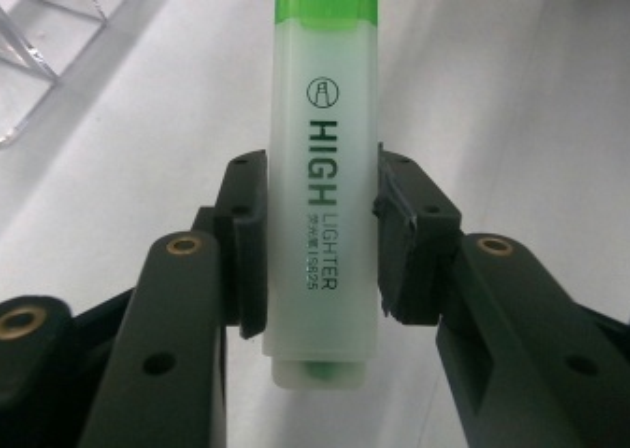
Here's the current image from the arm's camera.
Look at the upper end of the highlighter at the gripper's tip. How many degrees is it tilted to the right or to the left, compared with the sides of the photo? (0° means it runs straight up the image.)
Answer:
right by 2 deg
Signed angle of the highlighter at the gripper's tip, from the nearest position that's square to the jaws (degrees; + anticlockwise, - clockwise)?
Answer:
-2
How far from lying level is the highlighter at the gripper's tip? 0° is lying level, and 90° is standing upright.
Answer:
21 deg
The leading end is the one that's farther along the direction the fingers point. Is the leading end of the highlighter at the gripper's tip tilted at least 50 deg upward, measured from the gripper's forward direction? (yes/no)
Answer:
yes
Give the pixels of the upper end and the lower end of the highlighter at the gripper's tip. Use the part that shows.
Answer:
column 329, row 0 and column 317, row 389
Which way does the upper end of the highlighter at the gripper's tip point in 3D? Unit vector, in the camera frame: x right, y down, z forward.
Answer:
[0.03, -1.00, 0.01]
